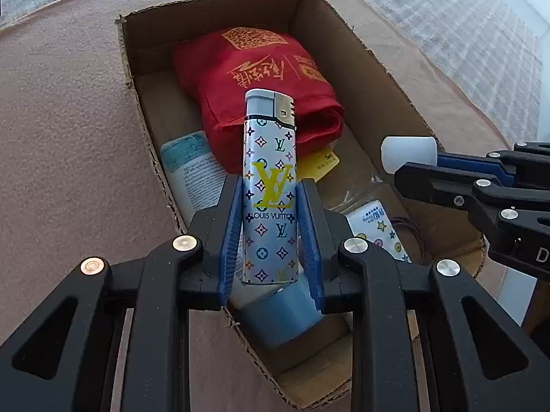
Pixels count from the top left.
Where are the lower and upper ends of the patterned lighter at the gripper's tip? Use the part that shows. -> (270, 284) and (270, 89)
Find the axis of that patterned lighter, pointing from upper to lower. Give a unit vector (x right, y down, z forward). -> (0.01, 0.99, -0.14)
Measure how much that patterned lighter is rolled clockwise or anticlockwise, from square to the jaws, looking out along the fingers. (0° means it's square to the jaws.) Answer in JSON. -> {"direction": "none", "degrees": 0}
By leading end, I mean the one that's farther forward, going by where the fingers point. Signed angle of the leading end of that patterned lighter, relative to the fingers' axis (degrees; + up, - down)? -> 48
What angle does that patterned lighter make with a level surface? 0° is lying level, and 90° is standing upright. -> 9 degrees
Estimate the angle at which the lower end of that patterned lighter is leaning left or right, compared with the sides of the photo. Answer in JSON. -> {"direction": "none", "degrees": 0}
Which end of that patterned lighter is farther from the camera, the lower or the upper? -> the upper end
